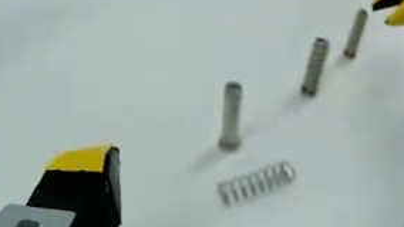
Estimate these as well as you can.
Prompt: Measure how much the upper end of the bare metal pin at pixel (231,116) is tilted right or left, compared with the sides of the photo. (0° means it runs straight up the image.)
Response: right by 4 degrees

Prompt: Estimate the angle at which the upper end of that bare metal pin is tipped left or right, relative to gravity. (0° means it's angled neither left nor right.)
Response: right by 1 degree

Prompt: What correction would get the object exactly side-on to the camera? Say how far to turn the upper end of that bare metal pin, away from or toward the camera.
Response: turn it away from the camera by 49 degrees

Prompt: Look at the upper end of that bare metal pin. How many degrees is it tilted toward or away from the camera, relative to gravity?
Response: 0 degrees

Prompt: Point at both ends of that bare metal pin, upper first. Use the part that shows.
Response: (233,81) and (229,151)

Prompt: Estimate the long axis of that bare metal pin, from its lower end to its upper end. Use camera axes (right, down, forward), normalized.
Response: x=-0.01, y=-0.67, z=-0.74

